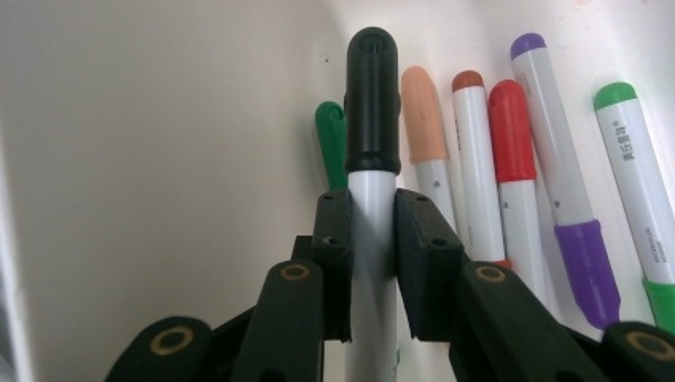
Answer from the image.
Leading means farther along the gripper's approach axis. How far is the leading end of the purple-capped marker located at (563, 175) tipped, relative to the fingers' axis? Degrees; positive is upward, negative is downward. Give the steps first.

Ends: upper (525, 34); lower (605, 328)
Axis, lower to upper (right, down, forward): x=-0.20, y=-0.98, z=0.10
Fingers: x=-0.01, y=-0.31, z=0.95
Result: 66

